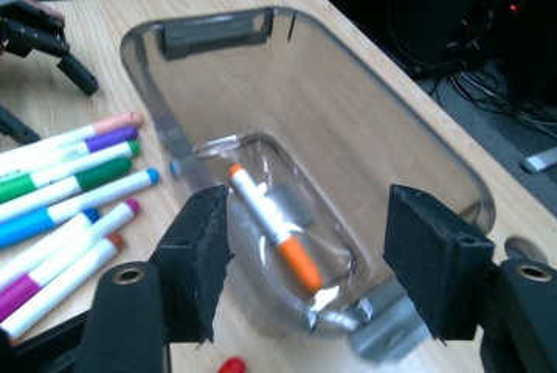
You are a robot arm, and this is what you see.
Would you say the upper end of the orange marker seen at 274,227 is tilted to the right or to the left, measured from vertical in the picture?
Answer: Left.
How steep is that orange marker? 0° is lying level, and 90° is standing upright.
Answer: 3°.
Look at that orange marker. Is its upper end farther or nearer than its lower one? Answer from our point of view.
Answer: Farther.
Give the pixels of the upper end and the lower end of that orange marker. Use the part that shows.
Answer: 231,167 and 319,288
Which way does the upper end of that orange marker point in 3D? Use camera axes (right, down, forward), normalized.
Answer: (-0.56, -0.71, 0.43)
